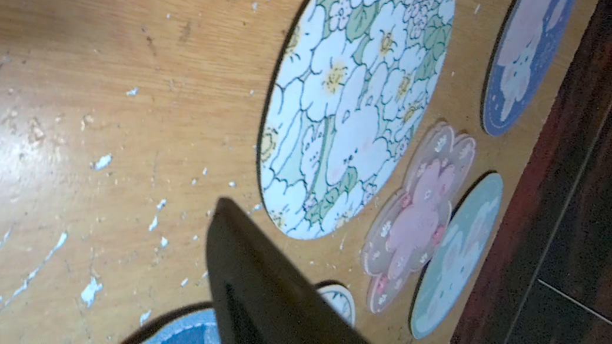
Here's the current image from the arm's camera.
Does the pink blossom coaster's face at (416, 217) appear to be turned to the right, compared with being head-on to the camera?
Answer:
yes
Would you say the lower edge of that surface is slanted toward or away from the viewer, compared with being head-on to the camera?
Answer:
away
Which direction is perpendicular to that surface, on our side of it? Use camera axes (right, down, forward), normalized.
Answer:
x=0.80, y=0.47, z=-0.37
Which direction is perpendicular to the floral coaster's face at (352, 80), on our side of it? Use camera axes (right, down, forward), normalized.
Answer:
x=0.81, y=0.47, z=-0.36
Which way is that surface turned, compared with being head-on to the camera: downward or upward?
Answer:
down
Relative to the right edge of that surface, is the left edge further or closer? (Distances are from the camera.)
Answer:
closer
